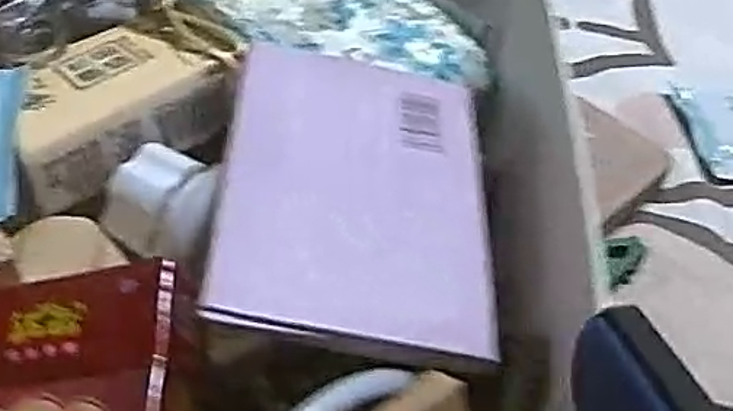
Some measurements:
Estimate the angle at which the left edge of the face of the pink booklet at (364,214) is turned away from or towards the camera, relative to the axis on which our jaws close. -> 9 deg towards the camera
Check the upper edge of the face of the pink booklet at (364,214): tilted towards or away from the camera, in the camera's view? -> away from the camera
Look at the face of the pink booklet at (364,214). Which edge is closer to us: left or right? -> the left edge
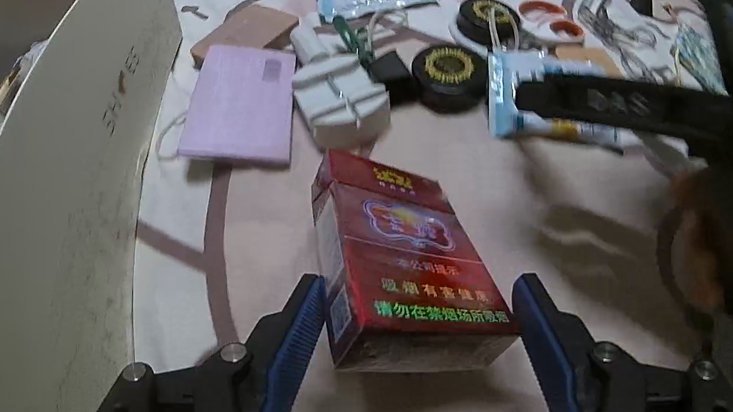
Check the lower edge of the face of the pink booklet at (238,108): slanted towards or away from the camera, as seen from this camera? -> towards the camera
